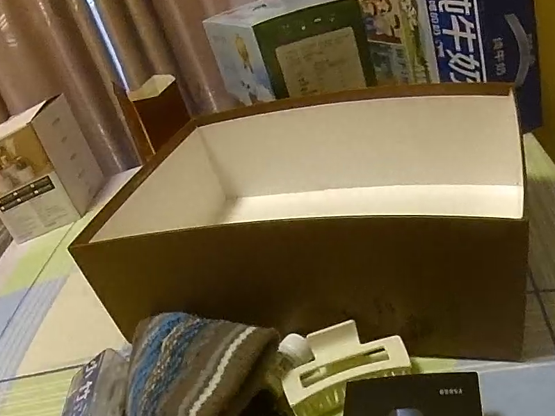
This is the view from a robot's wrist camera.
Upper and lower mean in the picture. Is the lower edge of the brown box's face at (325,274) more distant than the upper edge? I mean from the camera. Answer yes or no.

yes

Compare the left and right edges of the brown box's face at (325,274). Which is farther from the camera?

left

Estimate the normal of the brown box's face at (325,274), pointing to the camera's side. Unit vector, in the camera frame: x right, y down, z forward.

[-0.32, 0.54, -0.78]

